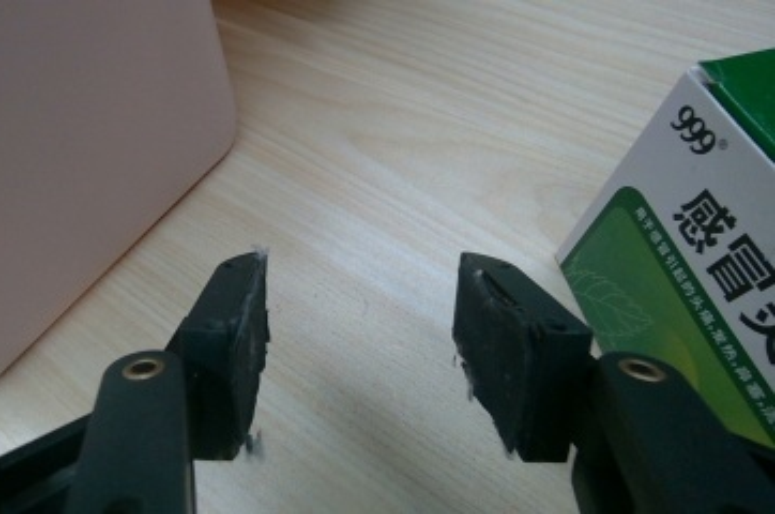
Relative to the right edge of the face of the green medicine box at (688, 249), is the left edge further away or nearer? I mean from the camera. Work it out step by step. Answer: Normal (right, down, forward): x=-0.97, y=0.15, z=-0.19
Result: further away
